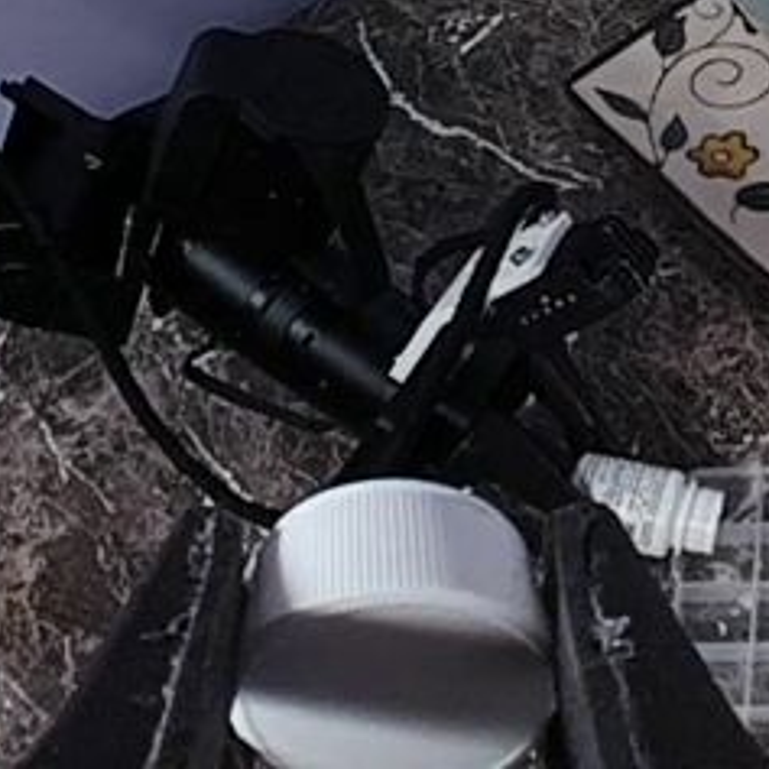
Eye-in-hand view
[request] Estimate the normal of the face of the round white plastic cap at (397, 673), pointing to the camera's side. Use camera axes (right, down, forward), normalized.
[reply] [0.02, 0.58, -0.81]
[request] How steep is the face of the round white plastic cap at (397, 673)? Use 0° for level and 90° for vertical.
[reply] 71 degrees.
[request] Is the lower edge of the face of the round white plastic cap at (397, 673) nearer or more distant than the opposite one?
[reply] More distant.
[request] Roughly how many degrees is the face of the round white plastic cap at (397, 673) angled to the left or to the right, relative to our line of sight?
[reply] To the right by 3 degrees.
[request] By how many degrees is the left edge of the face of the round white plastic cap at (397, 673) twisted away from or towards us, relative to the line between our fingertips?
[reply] Towards us by 2 degrees.
